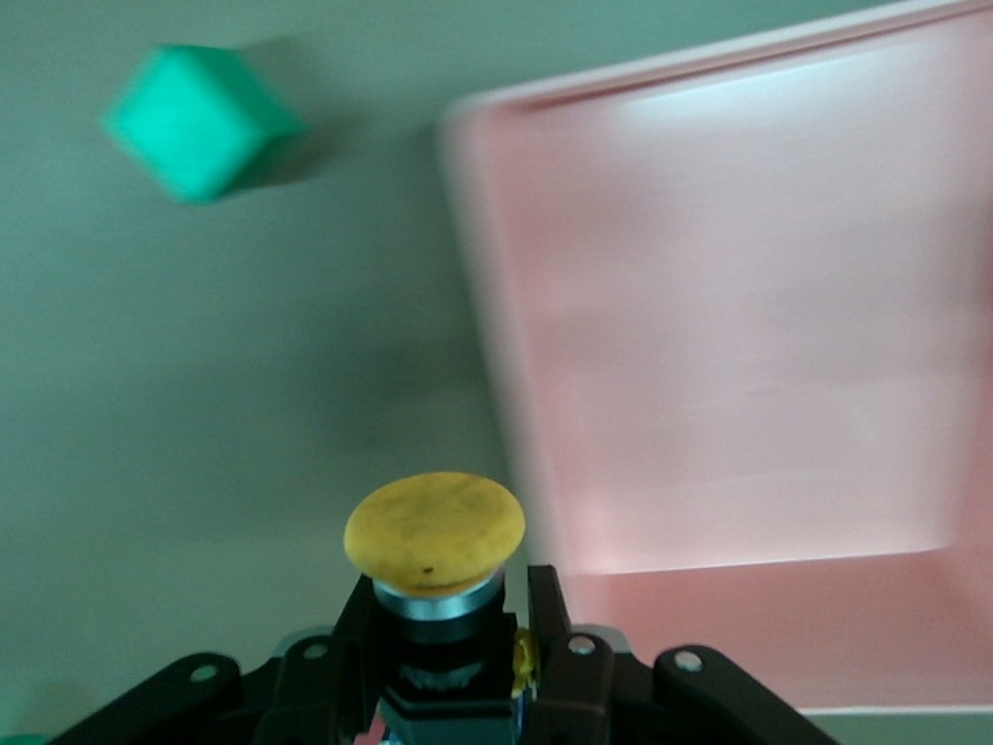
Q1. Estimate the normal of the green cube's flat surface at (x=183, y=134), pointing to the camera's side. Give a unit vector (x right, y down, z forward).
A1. [-0.12, 0.44, -0.89]

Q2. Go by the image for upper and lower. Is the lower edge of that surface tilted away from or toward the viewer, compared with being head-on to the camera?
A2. away

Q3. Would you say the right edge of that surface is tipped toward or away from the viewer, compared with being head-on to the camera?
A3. toward

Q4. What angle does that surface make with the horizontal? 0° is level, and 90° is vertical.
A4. 0°

